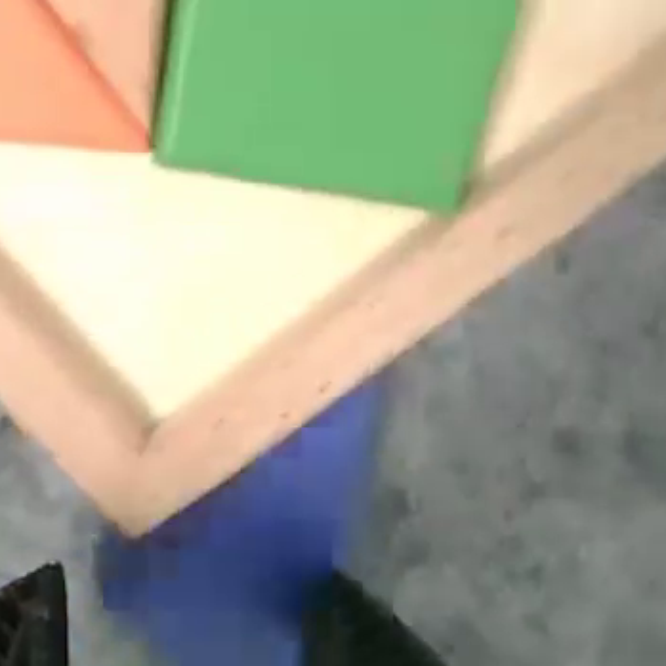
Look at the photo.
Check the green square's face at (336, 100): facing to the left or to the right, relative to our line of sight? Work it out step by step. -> Normal (right, down, forward): [0.20, 0.32, -0.92]
Result: right
